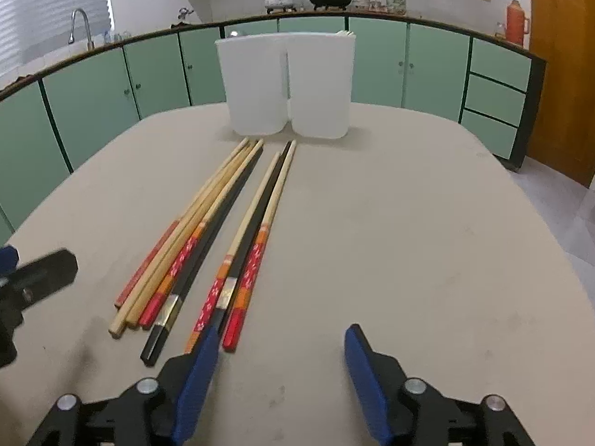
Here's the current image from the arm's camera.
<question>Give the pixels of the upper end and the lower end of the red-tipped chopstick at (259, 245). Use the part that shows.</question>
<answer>(294, 140) and (227, 351)</answer>
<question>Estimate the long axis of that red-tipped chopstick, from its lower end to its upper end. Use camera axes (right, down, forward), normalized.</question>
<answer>[0.12, -0.61, 0.78]</answer>
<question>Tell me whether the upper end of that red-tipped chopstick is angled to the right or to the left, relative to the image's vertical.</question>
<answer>to the right</answer>
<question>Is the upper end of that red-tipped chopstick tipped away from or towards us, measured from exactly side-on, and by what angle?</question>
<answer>55 deg away from us</answer>
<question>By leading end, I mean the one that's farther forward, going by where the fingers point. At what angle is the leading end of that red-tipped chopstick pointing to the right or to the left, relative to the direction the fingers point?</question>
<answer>11 deg to the right</answer>
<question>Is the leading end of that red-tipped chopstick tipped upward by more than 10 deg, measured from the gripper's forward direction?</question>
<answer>yes</answer>
